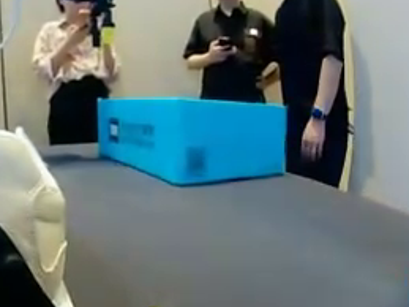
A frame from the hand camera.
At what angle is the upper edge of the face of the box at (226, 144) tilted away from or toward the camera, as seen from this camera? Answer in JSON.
{"direction": "toward", "degrees": 10}

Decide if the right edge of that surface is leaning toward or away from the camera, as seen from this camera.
away

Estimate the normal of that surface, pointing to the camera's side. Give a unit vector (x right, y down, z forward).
x=0.64, y=0.15, z=-0.76

